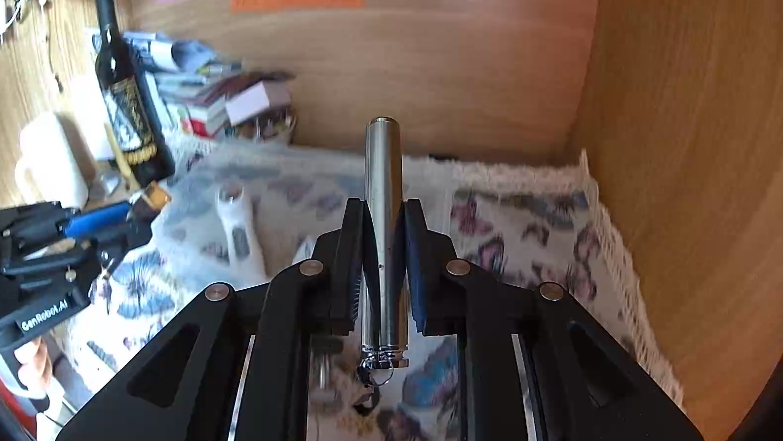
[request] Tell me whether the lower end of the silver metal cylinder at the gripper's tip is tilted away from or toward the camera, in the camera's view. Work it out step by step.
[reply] Ends: lower (389, 369); upper (383, 117)
Axis, upper to lower (right, down, forward): [0.03, 0.96, -0.27]
Result: toward the camera
